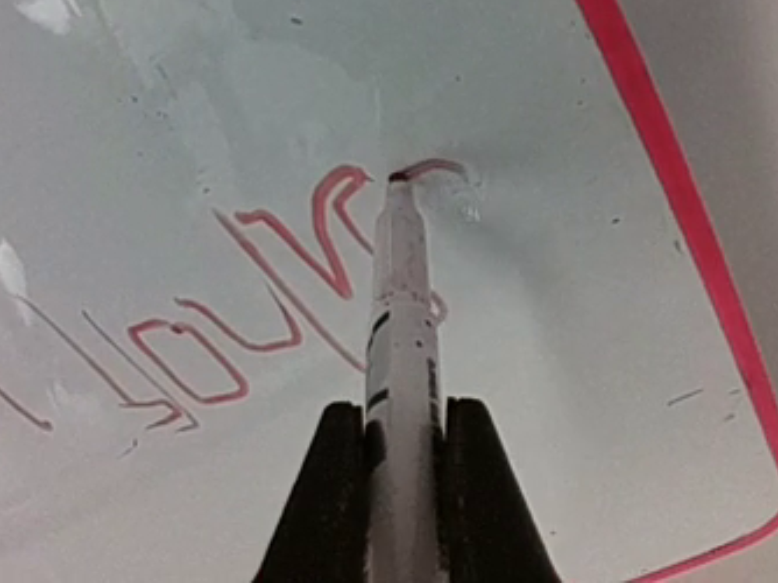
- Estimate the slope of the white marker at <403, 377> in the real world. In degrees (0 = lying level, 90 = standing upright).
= 35 degrees
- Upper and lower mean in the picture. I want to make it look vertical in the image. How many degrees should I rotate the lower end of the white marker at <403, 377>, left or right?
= Turn it 1 degree left
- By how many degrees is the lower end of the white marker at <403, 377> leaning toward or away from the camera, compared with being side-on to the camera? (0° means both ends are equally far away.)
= 57 degrees toward the camera
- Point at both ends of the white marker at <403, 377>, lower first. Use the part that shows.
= <406, 582> and <399, 173>
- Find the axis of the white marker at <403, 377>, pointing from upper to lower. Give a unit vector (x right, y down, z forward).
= [-0.01, 0.53, -0.85]
